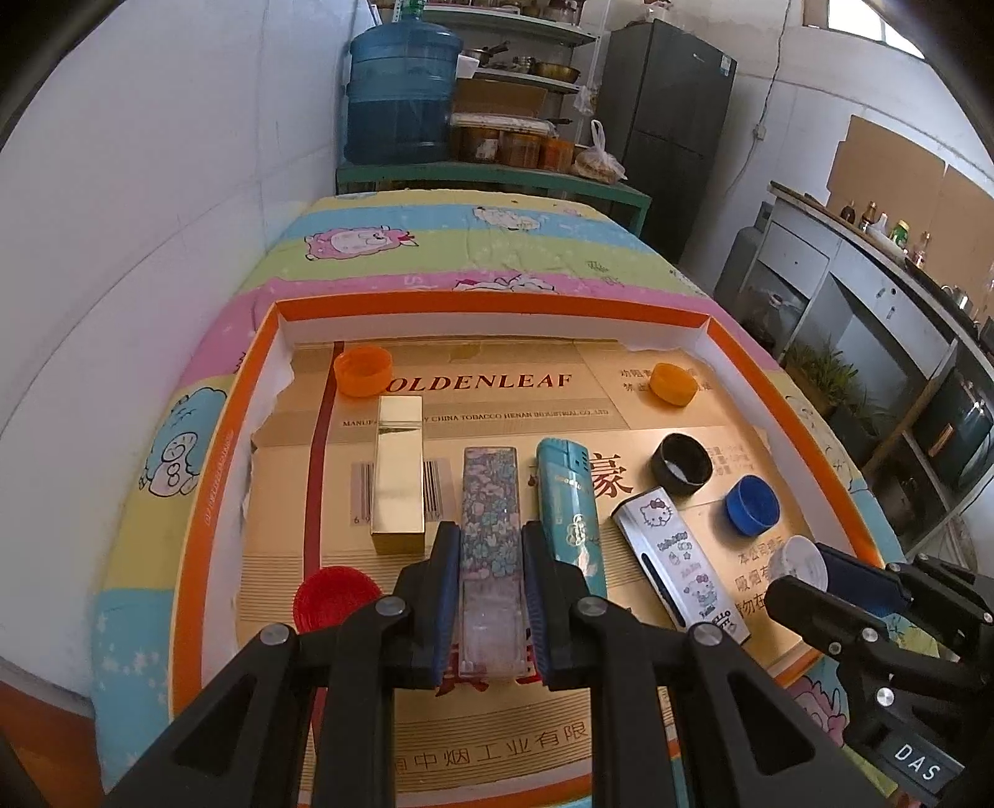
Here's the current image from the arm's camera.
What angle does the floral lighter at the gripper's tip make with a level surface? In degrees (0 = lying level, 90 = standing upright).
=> 6 degrees
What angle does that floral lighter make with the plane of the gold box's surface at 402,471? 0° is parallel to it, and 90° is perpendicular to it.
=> 1 degree
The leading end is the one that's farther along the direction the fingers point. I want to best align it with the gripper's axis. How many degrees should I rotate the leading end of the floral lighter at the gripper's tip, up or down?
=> turn it down by 38 degrees
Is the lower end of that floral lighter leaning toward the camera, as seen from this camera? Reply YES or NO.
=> YES
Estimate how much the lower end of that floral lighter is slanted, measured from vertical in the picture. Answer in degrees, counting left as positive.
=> -1
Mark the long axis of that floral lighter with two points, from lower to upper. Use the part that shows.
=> 494,682 and 489,446
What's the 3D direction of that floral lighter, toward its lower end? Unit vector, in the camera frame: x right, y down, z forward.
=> (0.03, 0.75, -0.66)
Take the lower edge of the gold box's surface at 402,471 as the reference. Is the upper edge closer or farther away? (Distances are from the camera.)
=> farther away
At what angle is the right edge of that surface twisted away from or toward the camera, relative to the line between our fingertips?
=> away by 8 degrees
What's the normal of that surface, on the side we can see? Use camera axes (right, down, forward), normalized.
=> (0.17, -0.67, -0.73)
